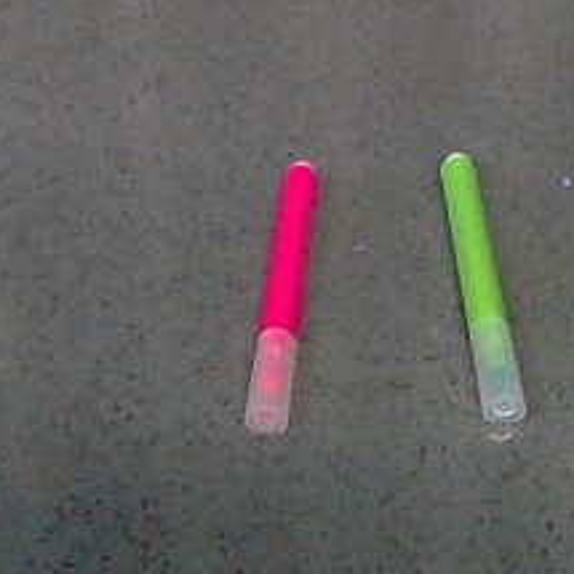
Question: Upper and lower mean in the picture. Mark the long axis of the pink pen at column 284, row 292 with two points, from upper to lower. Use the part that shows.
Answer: column 302, row 161 and column 265, row 433

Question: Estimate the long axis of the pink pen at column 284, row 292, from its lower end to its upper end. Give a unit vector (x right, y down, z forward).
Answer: x=0.11, y=-0.74, z=0.67

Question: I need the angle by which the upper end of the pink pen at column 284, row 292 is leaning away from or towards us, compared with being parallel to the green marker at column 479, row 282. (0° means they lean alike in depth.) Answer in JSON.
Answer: {"direction": "towards", "degrees": 1}

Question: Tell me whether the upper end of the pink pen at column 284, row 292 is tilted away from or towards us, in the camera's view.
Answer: Away.

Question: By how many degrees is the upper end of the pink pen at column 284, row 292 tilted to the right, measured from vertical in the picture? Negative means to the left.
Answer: 8

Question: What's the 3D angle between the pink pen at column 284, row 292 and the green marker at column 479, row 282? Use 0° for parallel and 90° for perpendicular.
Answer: 6°.

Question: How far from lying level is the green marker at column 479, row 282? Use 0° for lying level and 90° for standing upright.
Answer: 2°.

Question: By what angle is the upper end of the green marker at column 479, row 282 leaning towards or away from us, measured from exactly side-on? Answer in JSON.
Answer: {"direction": "away", "degrees": 43}

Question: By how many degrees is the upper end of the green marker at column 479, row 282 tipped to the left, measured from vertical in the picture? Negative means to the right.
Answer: 11

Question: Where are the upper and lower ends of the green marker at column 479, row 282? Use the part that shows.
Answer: column 454, row 153 and column 507, row 422

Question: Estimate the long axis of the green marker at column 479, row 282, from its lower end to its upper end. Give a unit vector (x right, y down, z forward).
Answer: x=0.01, y=-0.73, z=0.68

